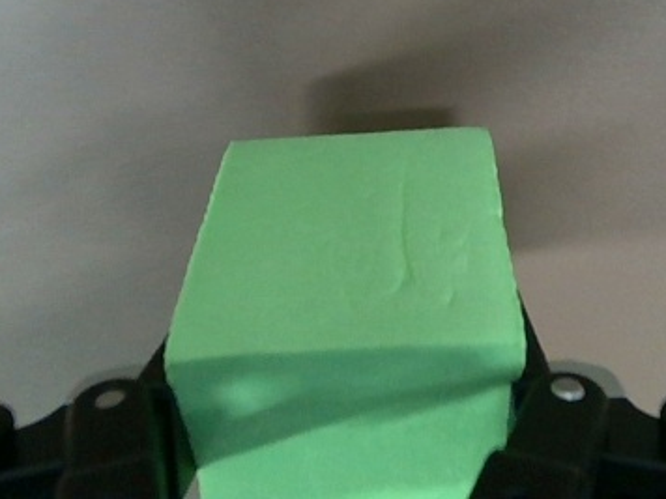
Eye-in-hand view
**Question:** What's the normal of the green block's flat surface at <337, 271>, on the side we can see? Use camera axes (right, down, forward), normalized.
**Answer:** [-0.10, -0.71, -0.70]

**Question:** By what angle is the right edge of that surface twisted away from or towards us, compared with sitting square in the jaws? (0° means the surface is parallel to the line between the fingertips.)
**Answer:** towards by 2°

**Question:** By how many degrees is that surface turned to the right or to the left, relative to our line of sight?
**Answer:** left by 8°

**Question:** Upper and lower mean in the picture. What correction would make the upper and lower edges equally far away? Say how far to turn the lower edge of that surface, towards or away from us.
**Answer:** turn it away from us by 44°

